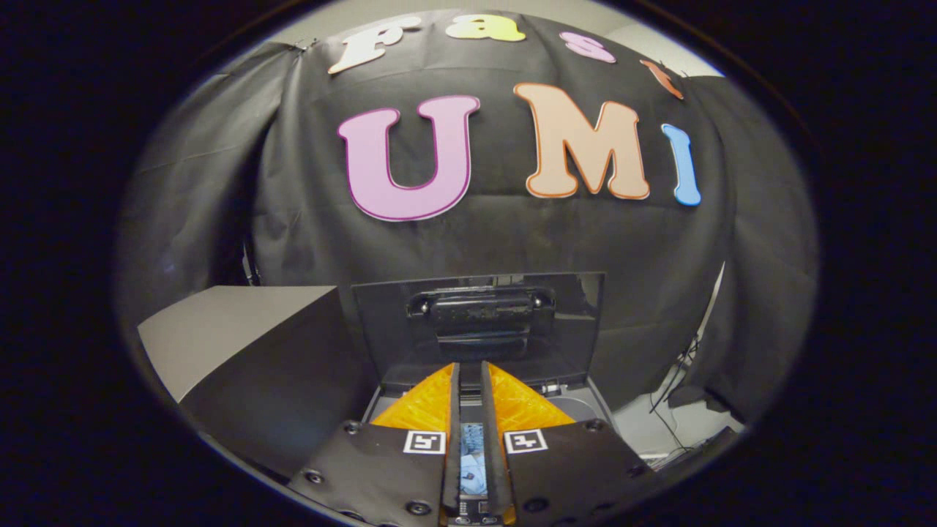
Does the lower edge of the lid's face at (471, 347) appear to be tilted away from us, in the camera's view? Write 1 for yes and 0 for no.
1
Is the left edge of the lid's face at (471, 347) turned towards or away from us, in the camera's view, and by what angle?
1° towards
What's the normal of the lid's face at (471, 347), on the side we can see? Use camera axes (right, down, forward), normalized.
[-0.01, 0.22, -0.98]
